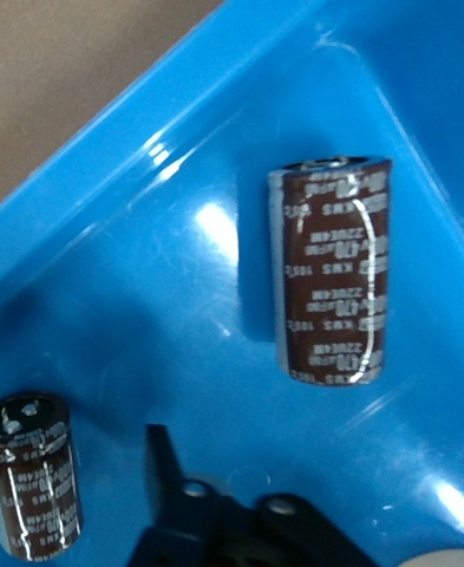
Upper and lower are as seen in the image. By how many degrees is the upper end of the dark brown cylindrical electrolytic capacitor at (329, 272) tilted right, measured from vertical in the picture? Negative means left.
0
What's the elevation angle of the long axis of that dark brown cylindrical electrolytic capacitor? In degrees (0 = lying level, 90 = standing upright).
1 deg
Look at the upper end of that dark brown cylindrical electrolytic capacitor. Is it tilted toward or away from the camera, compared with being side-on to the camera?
Toward
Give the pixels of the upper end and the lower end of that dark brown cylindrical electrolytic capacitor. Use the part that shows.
(327, 158) and (329, 385)
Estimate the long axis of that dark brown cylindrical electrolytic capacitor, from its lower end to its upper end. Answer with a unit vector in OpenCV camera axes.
x=-0.07, y=-0.93, z=-0.35
